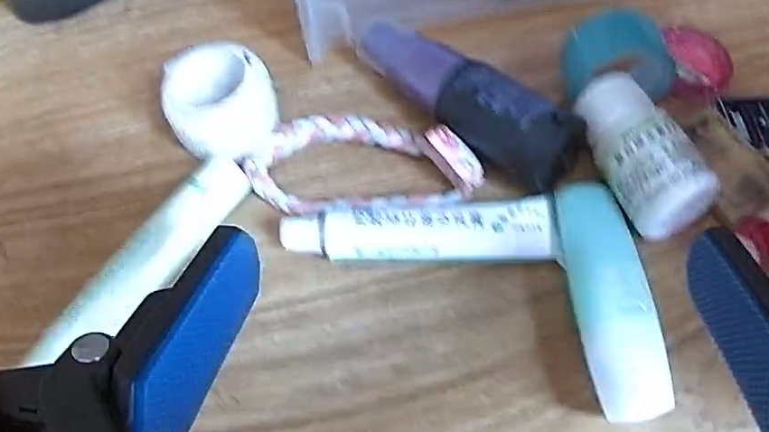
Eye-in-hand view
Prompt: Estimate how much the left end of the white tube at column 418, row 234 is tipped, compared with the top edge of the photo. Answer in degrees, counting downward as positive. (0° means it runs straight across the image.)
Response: 1

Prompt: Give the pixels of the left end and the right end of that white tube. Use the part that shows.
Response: column 279, row 233 and column 557, row 229

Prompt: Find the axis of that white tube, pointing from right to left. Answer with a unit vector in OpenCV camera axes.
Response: x=-1.00, y=0.01, z=0.03

